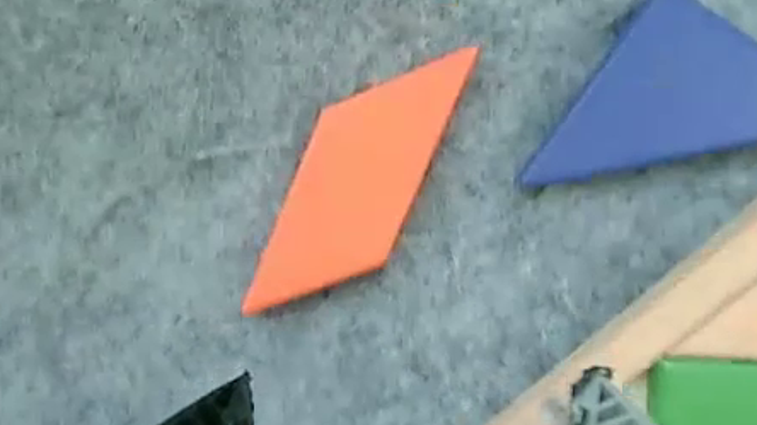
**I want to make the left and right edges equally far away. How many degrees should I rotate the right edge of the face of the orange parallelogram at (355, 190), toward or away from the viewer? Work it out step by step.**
Normal (right, down, forward): x=-0.08, y=0.04, z=-1.00
Result: turn it 6 degrees away from the viewer

